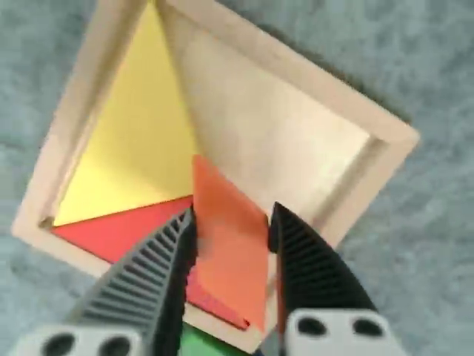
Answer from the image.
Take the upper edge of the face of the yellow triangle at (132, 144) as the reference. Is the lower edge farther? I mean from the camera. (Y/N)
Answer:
Y
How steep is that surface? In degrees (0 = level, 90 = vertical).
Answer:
3 degrees
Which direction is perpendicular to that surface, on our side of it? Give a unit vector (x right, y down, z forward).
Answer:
x=-0.04, y=0.29, z=-0.96
